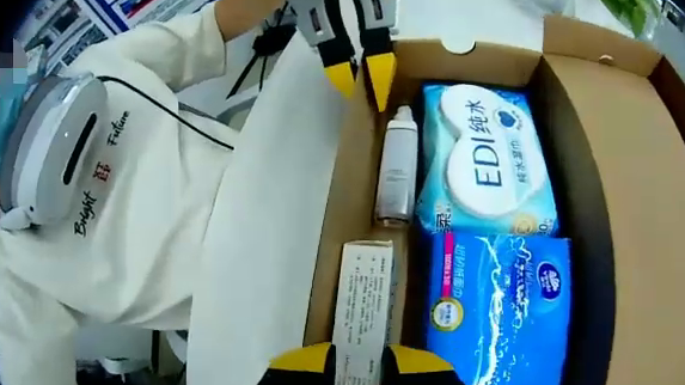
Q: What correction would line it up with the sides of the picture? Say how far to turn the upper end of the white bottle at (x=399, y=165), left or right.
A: Turn it left by 5°
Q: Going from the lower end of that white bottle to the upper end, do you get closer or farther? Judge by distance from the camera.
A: Farther
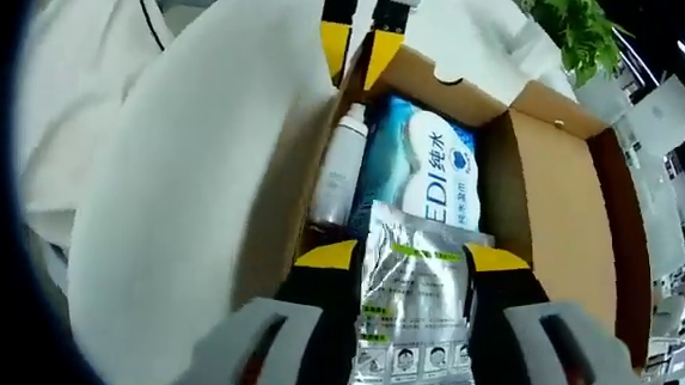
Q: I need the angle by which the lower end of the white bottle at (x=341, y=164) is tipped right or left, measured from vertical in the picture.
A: Left by 15°
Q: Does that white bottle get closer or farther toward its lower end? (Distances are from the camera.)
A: Closer
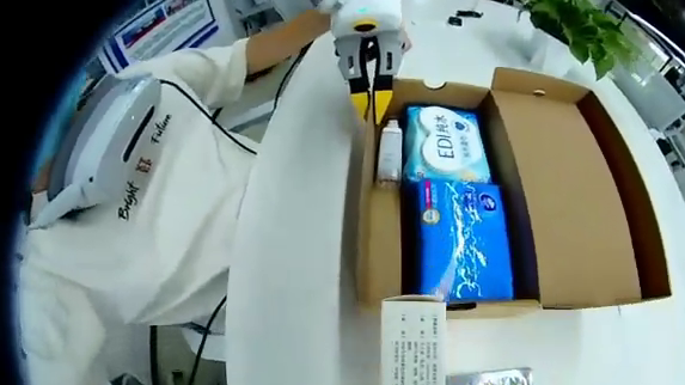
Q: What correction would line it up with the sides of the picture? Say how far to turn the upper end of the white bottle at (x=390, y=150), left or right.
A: Turn it left by 3°
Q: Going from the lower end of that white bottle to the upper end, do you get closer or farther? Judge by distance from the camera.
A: Farther
